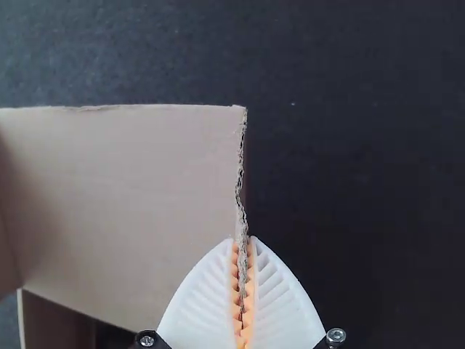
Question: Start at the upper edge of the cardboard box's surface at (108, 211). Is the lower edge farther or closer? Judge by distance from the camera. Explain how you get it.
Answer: Normal (right, down, forward): (-0.28, 0.17, -0.94)
Result: farther

